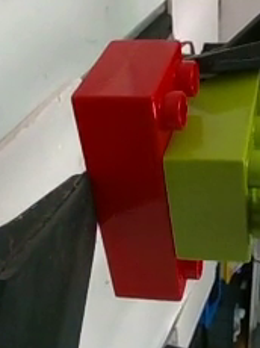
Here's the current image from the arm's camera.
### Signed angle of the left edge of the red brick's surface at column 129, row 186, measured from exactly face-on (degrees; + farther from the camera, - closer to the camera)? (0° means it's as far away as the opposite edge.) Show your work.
Normal (right, down, forward): [-0.25, 0.59, -0.77]
Result: 18

